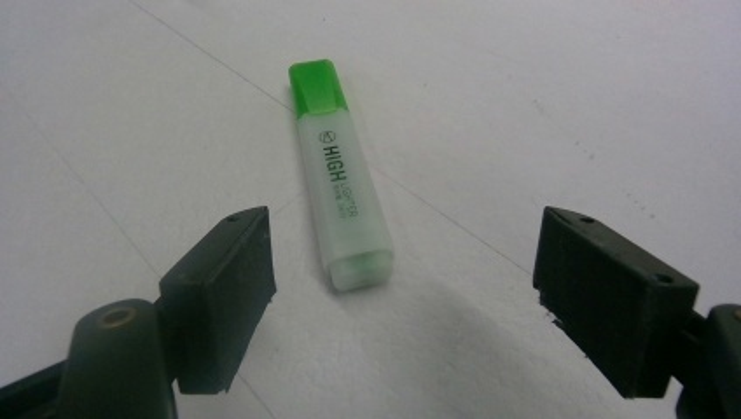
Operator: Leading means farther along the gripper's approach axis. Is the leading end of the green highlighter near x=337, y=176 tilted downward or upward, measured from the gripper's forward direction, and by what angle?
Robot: up by 38 degrees
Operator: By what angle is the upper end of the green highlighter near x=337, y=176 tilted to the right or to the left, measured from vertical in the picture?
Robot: left by 13 degrees
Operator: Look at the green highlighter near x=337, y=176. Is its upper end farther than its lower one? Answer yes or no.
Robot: yes
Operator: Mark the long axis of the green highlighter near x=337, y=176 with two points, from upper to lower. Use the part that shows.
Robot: x=311, y=60 and x=363, y=286
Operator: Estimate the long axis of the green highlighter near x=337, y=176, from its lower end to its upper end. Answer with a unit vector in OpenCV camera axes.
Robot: [-0.22, -0.81, 0.54]
